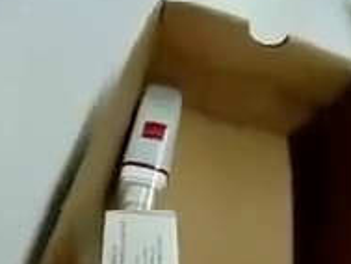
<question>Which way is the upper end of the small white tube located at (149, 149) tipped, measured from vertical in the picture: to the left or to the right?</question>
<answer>to the right</answer>
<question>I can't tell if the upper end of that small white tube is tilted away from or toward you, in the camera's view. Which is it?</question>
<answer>away from me</answer>
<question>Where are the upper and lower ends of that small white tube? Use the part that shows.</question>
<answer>(166, 87) and (132, 211)</answer>
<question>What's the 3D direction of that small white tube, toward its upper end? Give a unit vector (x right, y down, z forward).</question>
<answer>[0.16, -0.72, 0.67]</answer>
